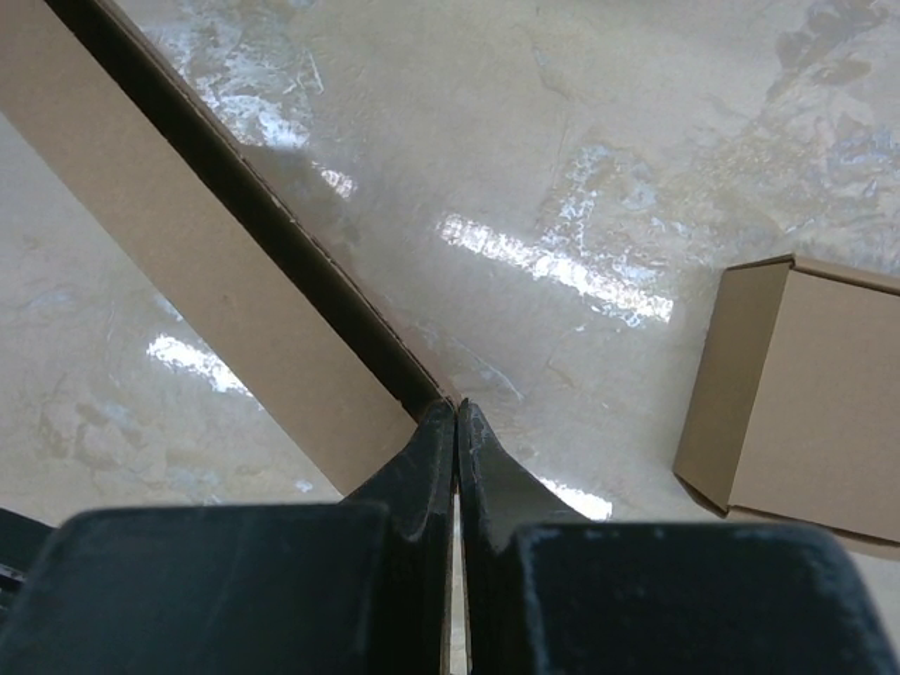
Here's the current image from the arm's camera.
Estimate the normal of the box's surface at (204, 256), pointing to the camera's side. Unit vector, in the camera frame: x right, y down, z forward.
[0.01, -0.01, -1.00]
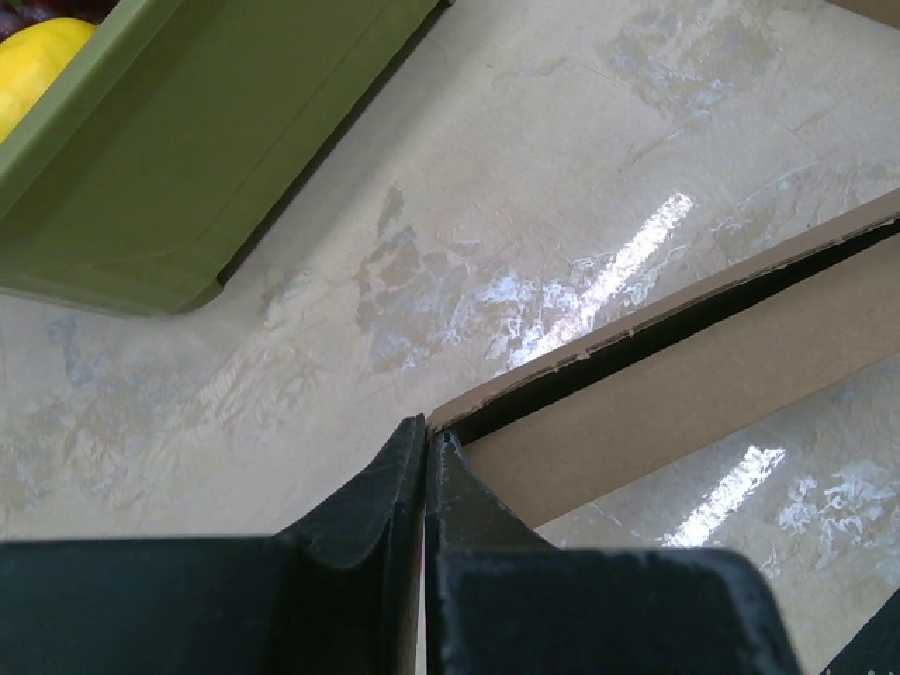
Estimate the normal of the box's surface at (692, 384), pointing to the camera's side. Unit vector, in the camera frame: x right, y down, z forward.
[-0.10, -0.13, -0.99]
